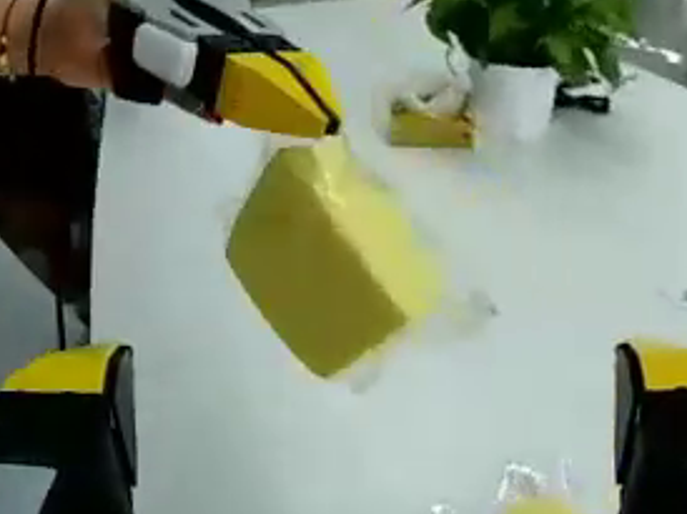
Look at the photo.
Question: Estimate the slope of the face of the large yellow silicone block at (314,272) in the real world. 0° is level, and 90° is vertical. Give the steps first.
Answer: Normal (right, down, forward): (-0.62, 0.27, -0.73)
Up: (-0.04, -0.78, -0.63)
Result: 74 degrees

